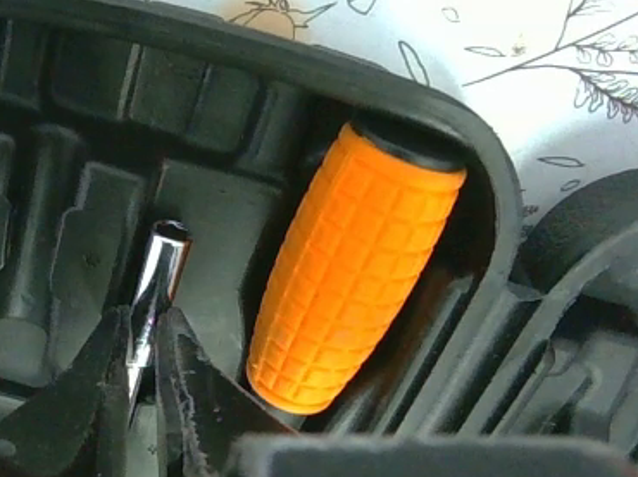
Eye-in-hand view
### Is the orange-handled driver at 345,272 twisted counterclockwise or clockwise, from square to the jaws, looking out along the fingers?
CW

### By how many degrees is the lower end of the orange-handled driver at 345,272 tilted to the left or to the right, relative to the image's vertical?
left by 26°

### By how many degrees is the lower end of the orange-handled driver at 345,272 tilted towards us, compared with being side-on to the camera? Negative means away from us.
-26

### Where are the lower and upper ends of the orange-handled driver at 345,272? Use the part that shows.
279,409 and 412,130

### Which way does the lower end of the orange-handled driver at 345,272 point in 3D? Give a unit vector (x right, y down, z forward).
[-0.36, 0.84, 0.39]

